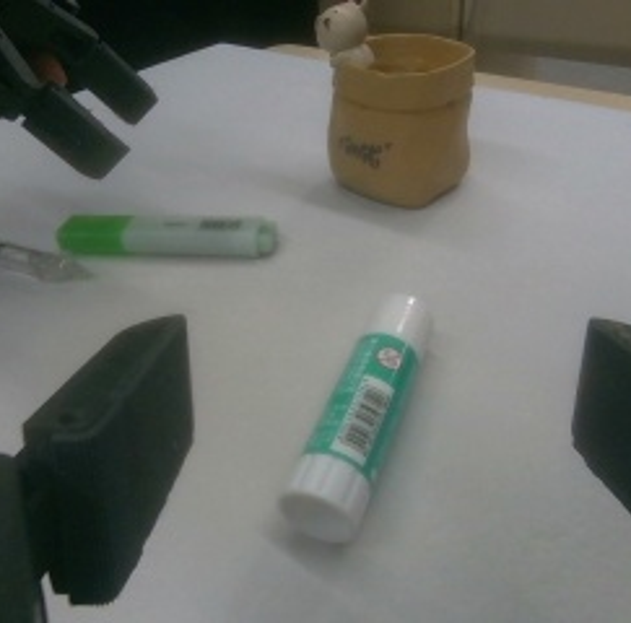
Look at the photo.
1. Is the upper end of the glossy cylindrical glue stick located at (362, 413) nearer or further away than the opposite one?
Further away
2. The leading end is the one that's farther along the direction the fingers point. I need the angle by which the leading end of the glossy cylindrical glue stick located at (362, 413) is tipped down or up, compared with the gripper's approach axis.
25° up
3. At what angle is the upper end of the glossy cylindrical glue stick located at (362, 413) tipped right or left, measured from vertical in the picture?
23° right
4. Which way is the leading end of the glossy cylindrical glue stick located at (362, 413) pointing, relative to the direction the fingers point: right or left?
Right
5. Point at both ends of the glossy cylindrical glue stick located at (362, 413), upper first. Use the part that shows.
(412, 296) and (309, 538)
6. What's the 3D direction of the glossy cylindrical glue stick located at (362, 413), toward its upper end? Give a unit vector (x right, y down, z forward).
(0.38, -0.63, 0.68)
